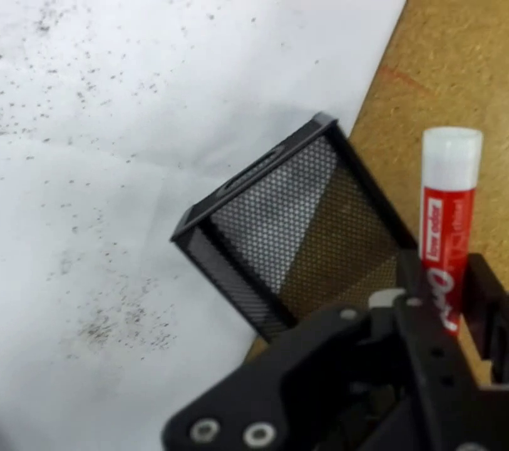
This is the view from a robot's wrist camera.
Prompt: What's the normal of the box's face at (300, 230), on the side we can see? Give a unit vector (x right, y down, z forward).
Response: x=-0.04, y=0.30, z=-0.95

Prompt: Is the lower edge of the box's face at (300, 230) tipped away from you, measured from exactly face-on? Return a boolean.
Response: True

